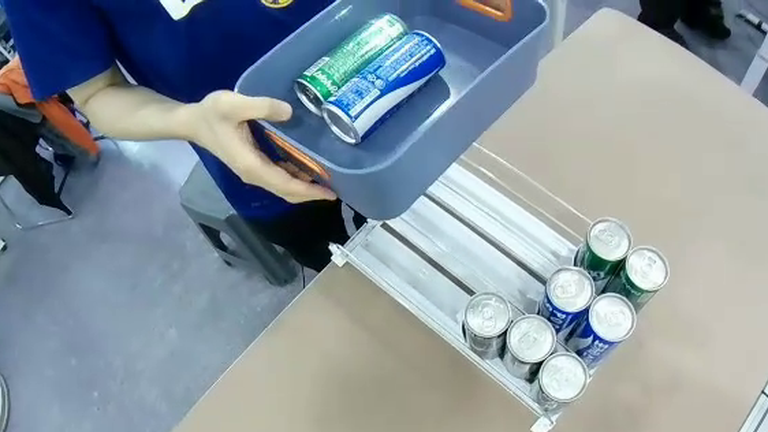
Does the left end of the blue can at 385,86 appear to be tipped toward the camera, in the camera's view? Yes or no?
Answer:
yes
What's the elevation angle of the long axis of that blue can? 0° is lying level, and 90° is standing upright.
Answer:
1 deg
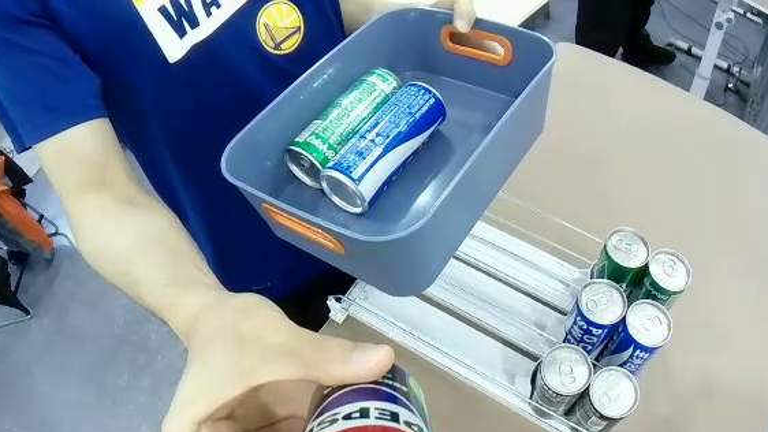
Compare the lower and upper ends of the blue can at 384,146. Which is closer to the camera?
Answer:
lower
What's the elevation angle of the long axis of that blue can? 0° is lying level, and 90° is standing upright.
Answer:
3 deg
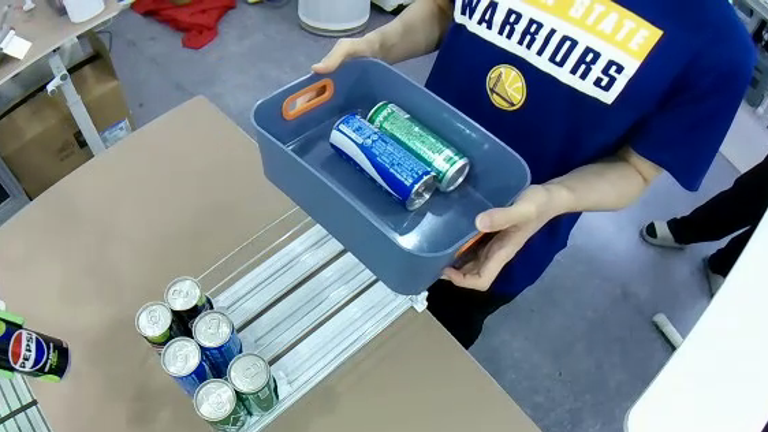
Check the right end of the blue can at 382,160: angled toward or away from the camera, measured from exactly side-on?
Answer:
toward
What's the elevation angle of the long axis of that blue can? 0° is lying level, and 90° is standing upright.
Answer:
2 deg
